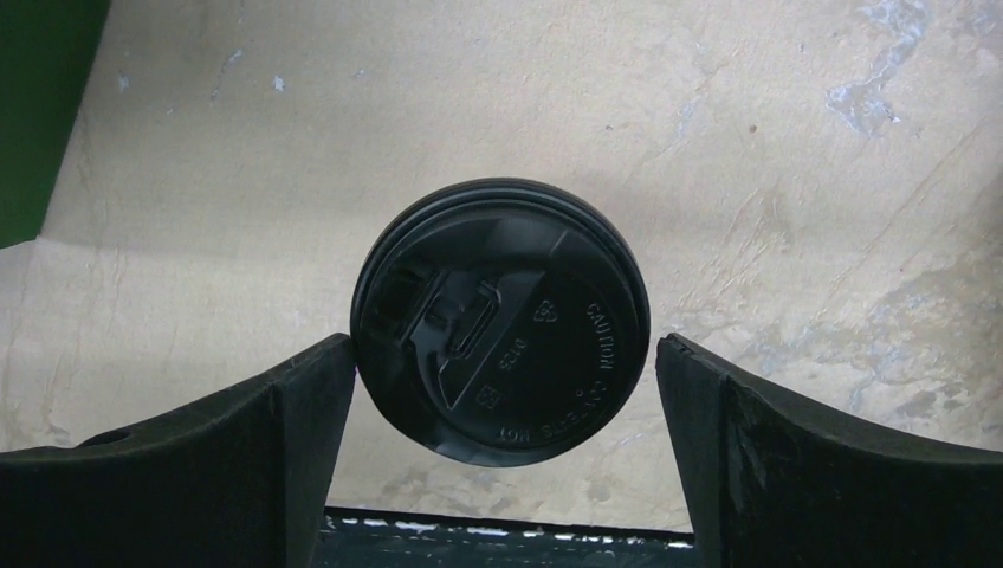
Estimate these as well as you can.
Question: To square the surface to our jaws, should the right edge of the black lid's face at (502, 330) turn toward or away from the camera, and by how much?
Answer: 0 degrees

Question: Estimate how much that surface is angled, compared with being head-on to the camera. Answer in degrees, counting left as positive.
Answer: 1

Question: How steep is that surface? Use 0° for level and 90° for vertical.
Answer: 0 degrees

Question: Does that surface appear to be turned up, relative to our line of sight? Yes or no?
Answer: no

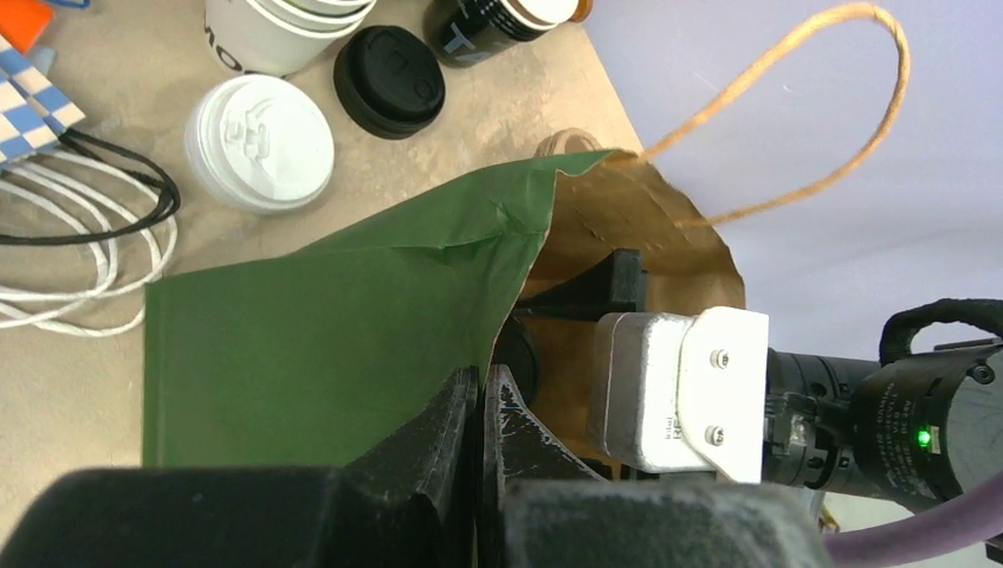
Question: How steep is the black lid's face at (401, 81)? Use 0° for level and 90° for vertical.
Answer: 4 degrees

